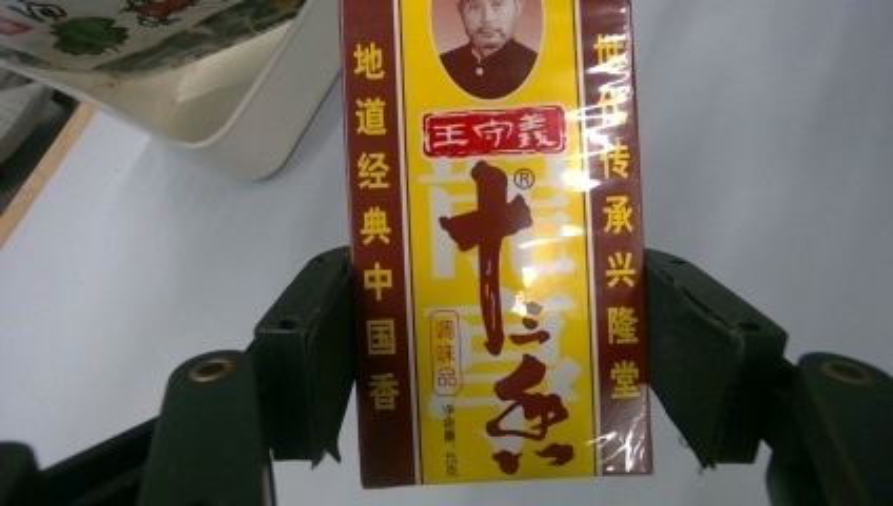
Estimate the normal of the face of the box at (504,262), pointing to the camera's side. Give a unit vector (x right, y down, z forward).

x=-0.01, y=0.00, z=-1.00

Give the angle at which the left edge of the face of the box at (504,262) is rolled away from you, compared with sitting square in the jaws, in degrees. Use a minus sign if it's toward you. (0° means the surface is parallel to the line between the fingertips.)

1

